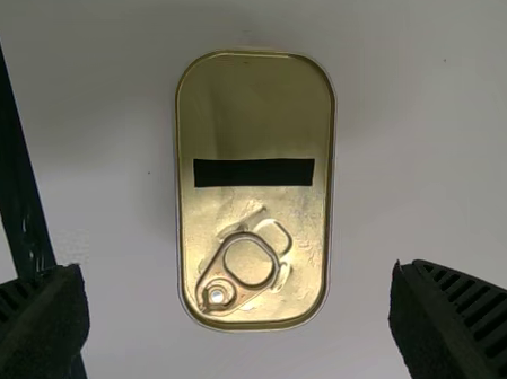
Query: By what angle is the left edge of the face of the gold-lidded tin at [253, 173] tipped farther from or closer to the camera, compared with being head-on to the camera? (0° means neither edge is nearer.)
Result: Closer to the camera by 5°.
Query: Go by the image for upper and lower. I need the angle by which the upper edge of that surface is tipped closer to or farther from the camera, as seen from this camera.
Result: Closer to the camera by 5°.
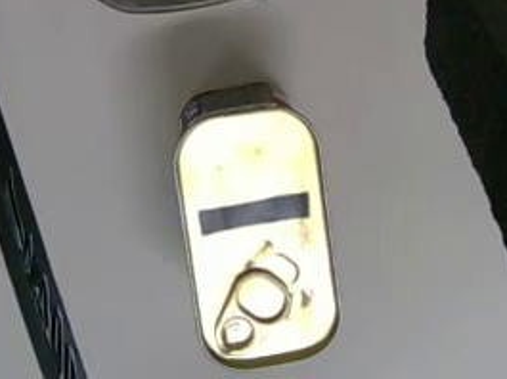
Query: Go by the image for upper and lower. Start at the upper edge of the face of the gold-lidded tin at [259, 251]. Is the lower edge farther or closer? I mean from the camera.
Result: Farther.
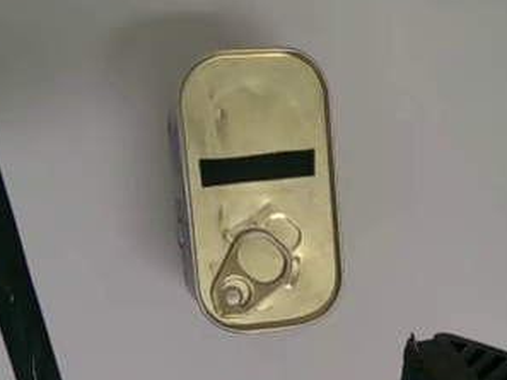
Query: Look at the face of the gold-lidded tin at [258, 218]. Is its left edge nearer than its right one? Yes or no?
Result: Yes.
